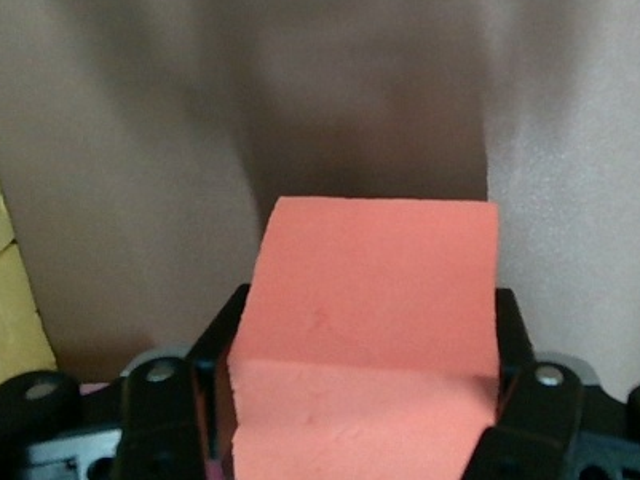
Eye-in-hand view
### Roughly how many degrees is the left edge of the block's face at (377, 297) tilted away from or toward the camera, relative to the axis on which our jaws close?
toward by 2°

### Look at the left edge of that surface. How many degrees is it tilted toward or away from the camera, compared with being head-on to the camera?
away by 2°

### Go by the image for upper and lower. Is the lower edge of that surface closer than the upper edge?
yes

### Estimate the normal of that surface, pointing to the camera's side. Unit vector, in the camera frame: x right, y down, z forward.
[-0.07, -0.77, -0.63]

